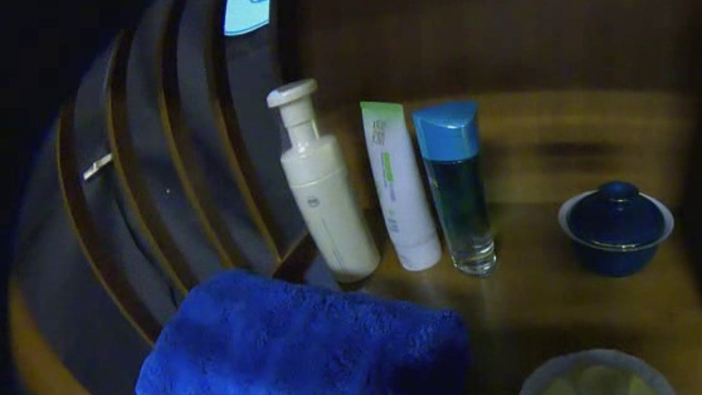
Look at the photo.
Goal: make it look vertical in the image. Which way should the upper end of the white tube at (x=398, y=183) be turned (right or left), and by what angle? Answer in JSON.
{"turn": "right", "degrees": 16}
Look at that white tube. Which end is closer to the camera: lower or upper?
the upper end
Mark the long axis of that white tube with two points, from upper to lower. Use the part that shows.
(x=378, y=97) and (x=427, y=269)
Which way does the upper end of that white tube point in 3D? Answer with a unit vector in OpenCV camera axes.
[-0.33, -0.87, -0.37]
